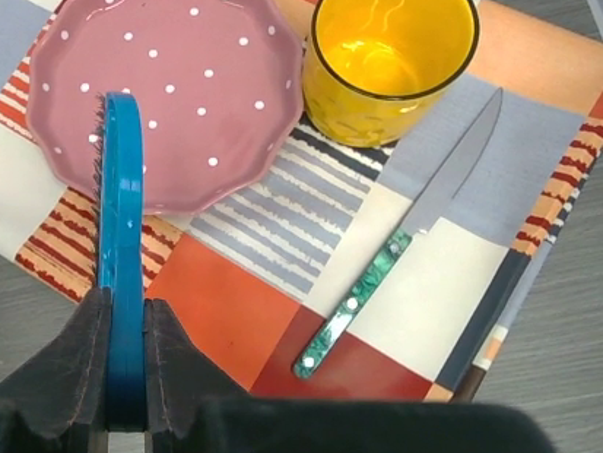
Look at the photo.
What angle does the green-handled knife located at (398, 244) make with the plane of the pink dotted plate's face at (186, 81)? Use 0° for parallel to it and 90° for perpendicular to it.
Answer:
2 degrees
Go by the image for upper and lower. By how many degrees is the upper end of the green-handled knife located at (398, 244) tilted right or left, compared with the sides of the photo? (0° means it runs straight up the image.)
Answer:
38 degrees right
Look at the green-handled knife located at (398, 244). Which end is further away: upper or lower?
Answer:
upper
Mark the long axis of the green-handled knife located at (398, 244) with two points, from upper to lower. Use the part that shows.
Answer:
(512, 95) and (296, 375)
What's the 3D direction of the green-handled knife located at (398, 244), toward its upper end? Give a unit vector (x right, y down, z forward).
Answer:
(0.59, -0.76, 0.27)
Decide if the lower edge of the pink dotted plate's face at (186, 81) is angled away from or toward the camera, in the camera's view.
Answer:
toward
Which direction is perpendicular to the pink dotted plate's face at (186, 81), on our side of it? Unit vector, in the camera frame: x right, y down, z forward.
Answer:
(0.11, -0.22, -0.97)
